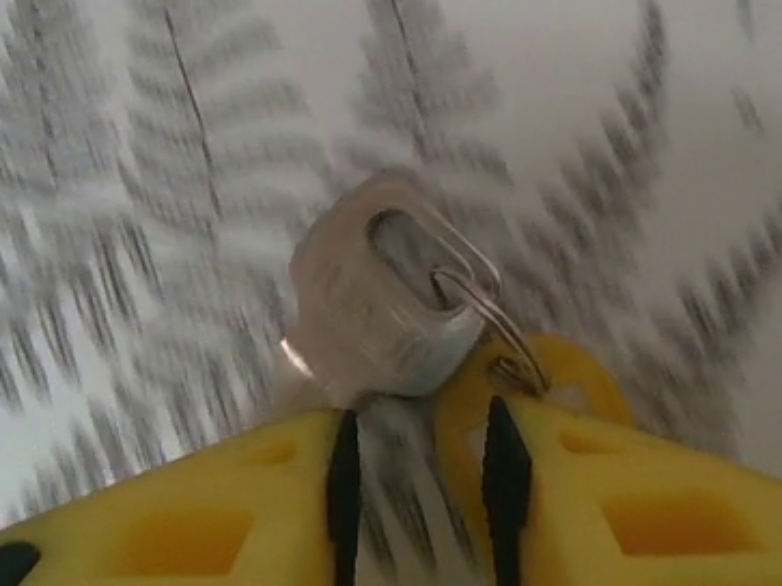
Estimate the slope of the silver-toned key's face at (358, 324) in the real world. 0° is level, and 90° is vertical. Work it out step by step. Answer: Normal (right, down, forward): [-0.32, 0.02, -0.95]
Up: [-0.24, -0.01, -0.97]
Result: 5 deg.
